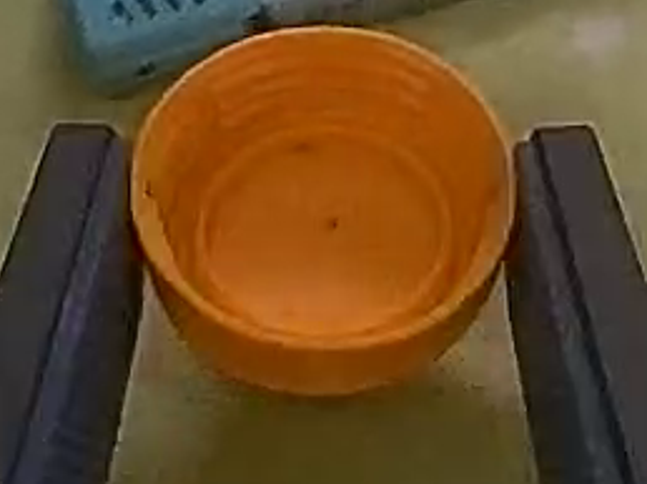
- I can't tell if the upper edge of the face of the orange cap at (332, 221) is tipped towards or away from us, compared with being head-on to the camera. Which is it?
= Away
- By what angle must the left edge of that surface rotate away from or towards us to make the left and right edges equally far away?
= Turn it towards us by 6 deg
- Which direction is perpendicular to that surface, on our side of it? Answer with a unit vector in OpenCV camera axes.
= (-0.10, -0.36, -0.93)
